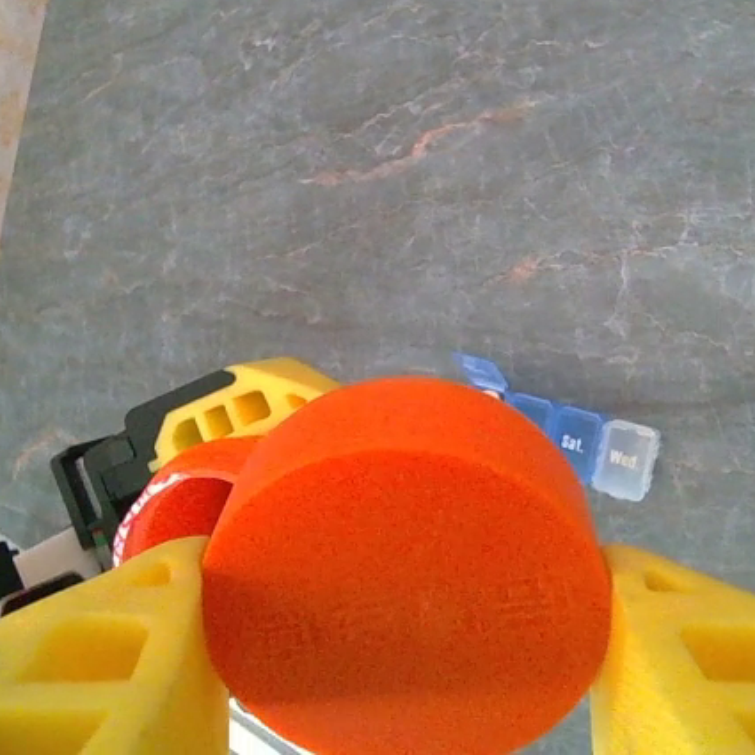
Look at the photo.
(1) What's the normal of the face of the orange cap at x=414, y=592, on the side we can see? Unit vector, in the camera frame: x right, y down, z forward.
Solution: (-0.08, 0.35, -0.93)
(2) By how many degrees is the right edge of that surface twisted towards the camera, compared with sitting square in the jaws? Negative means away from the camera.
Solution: 2
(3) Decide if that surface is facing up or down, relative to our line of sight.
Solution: Down
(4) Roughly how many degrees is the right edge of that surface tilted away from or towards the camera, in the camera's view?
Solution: Towards the camera by 2°
